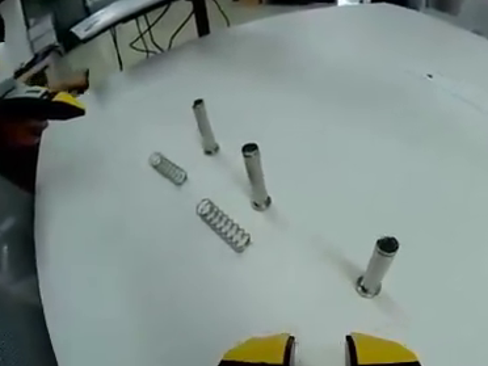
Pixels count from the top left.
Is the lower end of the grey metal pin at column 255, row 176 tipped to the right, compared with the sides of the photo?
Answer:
yes
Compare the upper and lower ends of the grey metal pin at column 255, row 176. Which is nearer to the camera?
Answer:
upper
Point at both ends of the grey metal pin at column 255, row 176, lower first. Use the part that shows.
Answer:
column 263, row 210 and column 249, row 143
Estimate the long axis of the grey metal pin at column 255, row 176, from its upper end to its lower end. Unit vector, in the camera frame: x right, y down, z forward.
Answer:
x=0.19, y=0.68, z=0.71
